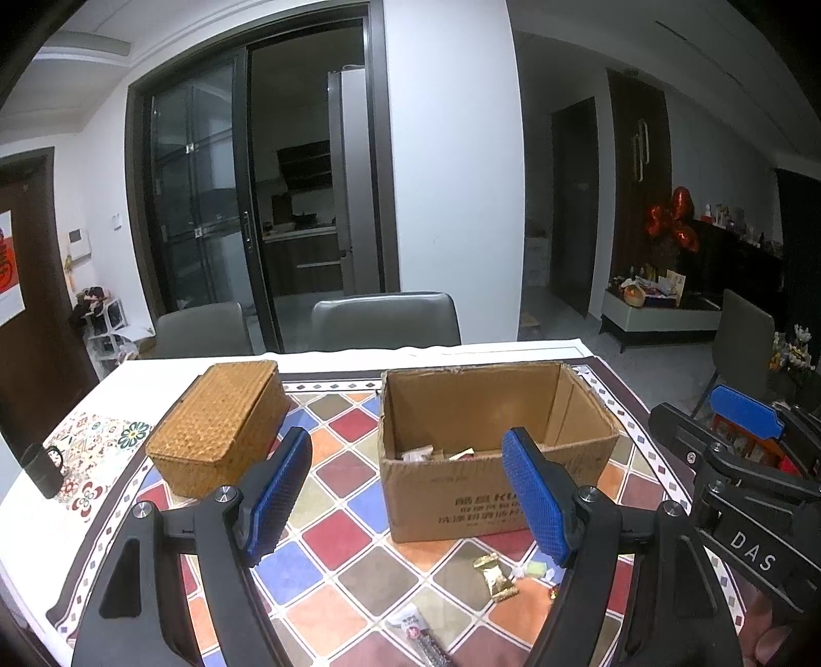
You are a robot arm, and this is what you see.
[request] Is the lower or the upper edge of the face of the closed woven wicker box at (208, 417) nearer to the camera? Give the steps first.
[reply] Normal (right, down, forward): x=-0.04, y=-0.91, z=-0.42
Result: Lower
